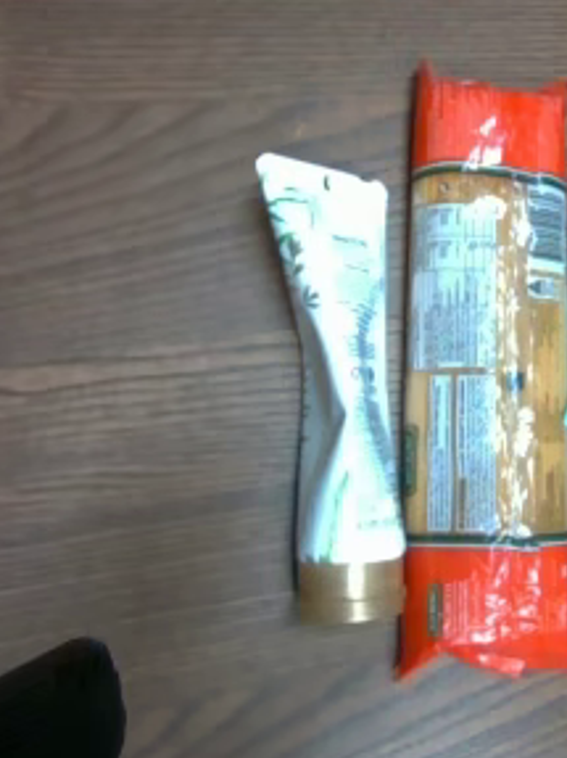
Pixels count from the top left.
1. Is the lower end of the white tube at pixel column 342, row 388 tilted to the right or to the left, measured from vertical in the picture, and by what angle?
3 degrees to the right
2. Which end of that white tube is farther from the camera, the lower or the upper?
the upper end
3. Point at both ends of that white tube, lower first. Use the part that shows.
column 355, row 622 and column 331, row 153
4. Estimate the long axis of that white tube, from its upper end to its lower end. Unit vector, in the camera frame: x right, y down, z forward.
[0.04, 0.98, -0.17]
